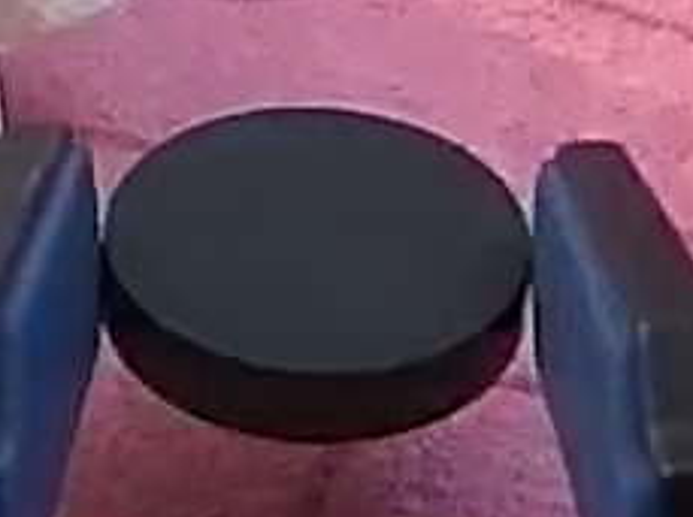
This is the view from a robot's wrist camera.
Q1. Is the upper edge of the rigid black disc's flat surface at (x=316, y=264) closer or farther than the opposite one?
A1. farther

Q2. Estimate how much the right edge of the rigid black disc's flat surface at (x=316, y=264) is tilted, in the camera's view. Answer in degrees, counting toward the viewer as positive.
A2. -1

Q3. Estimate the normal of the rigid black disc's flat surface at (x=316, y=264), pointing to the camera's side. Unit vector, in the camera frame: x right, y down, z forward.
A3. (0.02, -0.71, -0.70)

